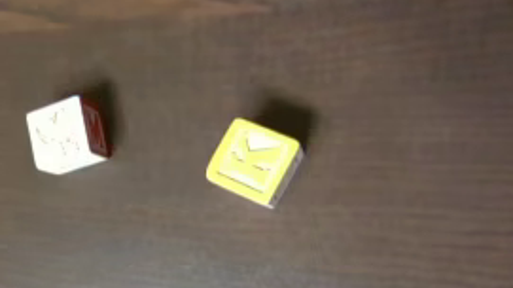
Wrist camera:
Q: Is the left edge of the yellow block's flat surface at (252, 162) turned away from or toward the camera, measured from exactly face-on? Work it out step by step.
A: Normal (right, down, forward): [-0.14, -0.15, -0.98]
Result: Away
